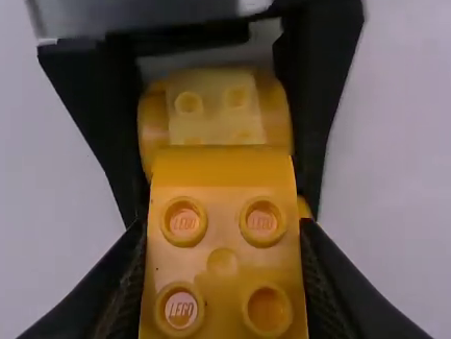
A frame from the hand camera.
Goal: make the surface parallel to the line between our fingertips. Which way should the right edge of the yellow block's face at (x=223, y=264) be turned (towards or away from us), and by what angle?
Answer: 0 degrees
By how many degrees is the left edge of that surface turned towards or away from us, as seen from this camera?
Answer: Away by 1 degree
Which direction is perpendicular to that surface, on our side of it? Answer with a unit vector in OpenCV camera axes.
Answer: x=-0.02, y=-0.31, z=-0.95
